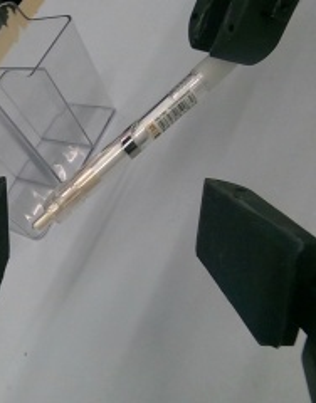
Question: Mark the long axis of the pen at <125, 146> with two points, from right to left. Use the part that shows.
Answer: <228, 57> and <33, 226>

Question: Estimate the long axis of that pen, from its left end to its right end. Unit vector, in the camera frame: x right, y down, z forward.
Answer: x=0.77, y=-0.64, z=0.00

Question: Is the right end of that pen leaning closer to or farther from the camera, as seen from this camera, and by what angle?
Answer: farther by 2 degrees

